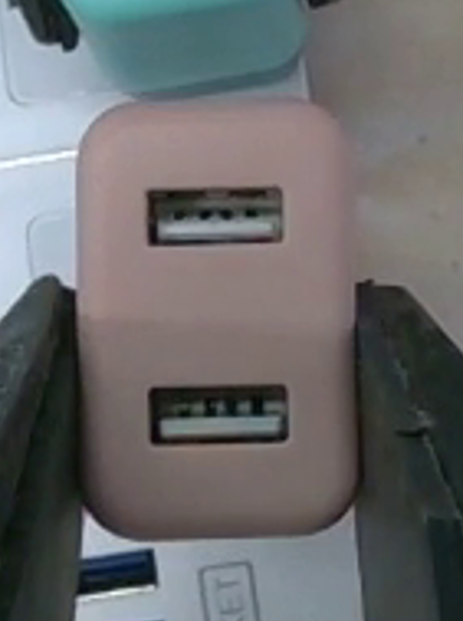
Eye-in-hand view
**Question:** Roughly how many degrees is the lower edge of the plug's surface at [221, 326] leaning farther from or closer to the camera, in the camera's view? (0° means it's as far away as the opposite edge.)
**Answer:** 1 degree closer

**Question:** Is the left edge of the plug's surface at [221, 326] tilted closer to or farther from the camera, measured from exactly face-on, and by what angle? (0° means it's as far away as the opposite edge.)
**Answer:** 0 degrees

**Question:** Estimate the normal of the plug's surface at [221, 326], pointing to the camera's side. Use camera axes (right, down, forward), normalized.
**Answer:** (0.01, -0.03, -1.00)

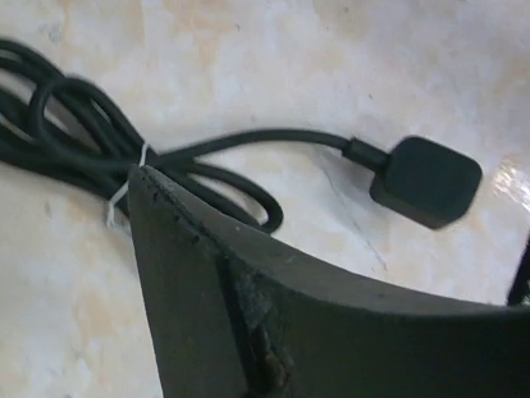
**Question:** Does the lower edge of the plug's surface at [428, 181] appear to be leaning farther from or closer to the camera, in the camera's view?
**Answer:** closer

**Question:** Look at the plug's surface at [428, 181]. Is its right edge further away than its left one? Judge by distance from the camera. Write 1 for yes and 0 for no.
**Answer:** 1

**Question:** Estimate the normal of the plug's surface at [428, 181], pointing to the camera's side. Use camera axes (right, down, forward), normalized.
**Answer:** (0.22, -0.14, -0.97)

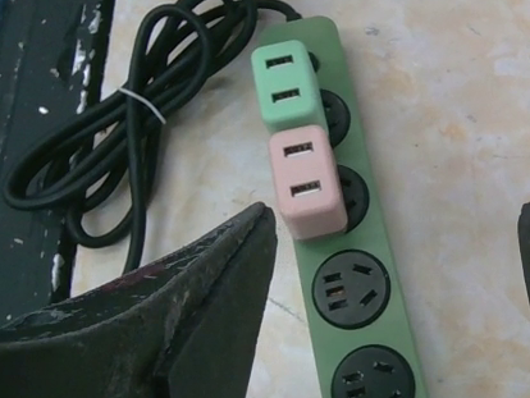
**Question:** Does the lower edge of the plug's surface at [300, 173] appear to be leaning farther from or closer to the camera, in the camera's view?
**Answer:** closer

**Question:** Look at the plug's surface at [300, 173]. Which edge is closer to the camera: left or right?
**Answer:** right

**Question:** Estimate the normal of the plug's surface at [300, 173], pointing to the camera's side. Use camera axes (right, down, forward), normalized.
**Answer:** (-0.22, -0.32, -0.92)

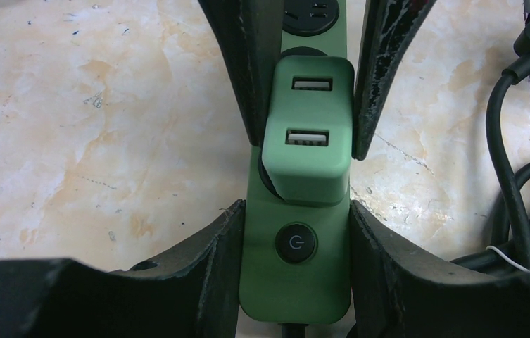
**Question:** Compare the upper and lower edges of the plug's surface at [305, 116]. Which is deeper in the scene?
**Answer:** upper

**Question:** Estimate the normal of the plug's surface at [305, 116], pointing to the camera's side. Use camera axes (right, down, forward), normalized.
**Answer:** (-0.14, -0.32, -0.94)

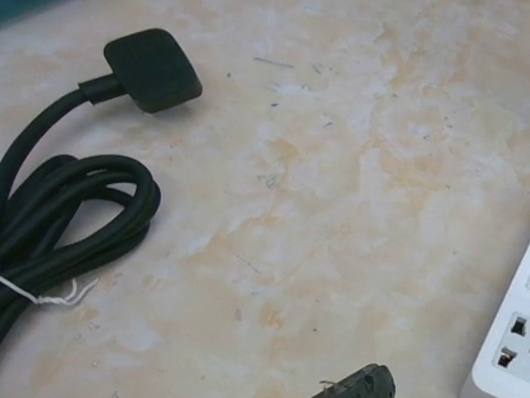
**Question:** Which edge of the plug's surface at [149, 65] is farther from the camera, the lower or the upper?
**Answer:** upper

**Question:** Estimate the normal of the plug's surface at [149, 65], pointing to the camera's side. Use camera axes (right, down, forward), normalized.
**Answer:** (-0.04, -0.26, -0.96)

